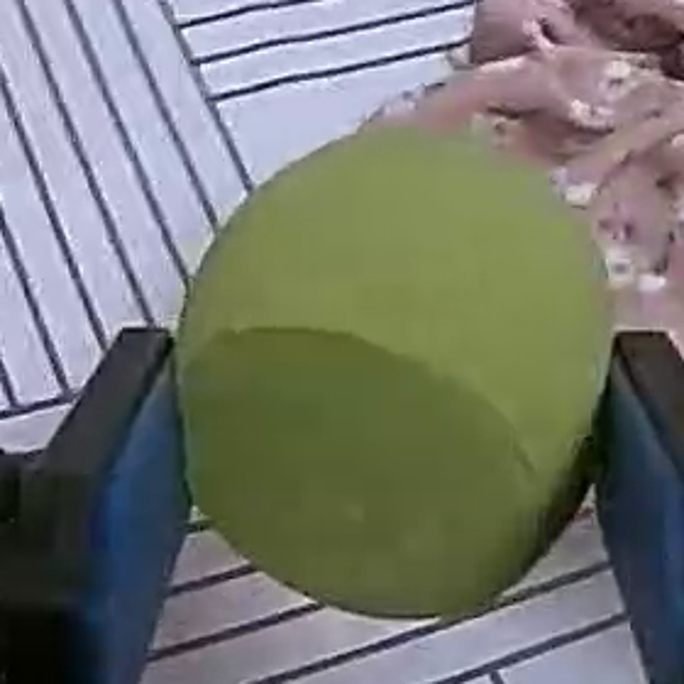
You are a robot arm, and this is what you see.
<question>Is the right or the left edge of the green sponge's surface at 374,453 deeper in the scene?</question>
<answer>The left edge</answer>
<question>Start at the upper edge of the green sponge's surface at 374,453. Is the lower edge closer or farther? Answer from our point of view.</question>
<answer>Farther</answer>
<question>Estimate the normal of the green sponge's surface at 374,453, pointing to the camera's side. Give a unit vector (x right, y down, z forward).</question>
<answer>(-0.25, 0.47, -0.85)</answer>
